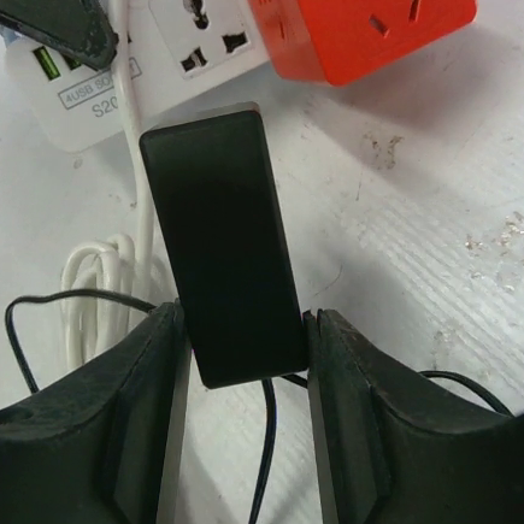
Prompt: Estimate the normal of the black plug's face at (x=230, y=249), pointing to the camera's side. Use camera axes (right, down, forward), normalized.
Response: x=0.01, y=0.29, z=-0.96

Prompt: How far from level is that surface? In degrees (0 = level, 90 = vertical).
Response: 44 degrees.

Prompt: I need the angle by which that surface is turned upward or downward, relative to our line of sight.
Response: Down by 15 degrees.

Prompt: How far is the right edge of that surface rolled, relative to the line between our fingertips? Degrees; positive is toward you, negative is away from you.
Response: 0

